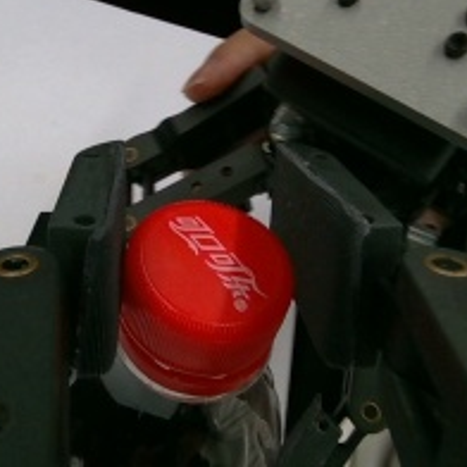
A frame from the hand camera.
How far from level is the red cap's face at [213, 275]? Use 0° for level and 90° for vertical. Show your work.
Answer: Normal (right, down, forward): [0.21, -0.61, -0.77]
Up: [0.31, -0.59, -0.74]
Result: 6 degrees
